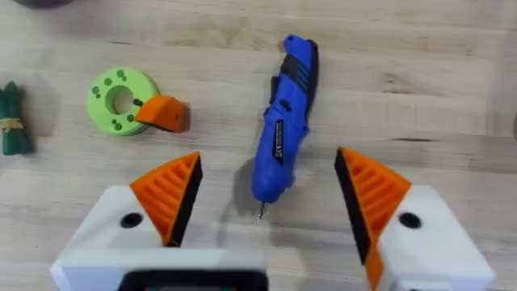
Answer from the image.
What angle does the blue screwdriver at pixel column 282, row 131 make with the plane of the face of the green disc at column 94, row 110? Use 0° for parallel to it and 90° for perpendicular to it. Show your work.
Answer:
Ends: upper column 308, row 38; lower column 258, row 221
Axis, lower to upper (right, down, forward): (0.27, -0.96, 0.10)
Other normal: (-0.06, -0.07, -1.00)
Result: 3°
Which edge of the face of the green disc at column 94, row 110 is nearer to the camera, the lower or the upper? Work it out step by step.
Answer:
Normal (right, down, forward): (-0.06, -0.07, -1.00)
Result: Lower
